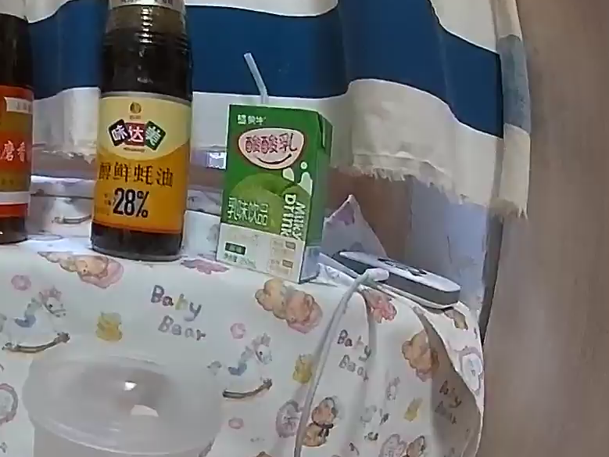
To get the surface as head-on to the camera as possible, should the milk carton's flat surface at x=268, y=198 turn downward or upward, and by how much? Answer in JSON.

{"turn": "down", "degrees": 5}

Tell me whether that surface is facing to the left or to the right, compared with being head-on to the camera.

Left.

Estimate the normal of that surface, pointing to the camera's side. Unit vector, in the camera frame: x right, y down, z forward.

[-0.29, -0.03, -0.96]

